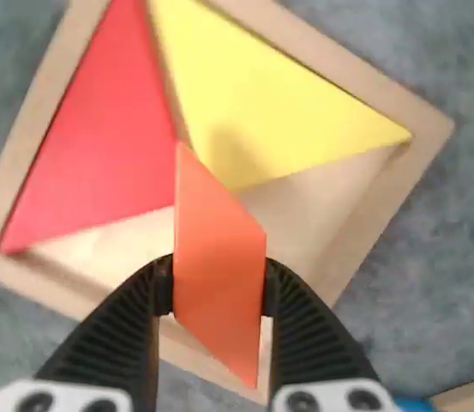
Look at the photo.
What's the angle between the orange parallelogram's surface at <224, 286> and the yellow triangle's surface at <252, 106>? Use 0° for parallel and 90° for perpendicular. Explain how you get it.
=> Normal (right, down, forward): [0.05, 0.12, -0.99]
Other normal: [0.05, 0.25, -0.97]
Result: 8 deg.
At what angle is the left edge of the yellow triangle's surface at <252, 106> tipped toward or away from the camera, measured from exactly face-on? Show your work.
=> Normal (right, down, forward): [0.05, 0.25, -0.97]
Result: Toward the camera by 5 deg.
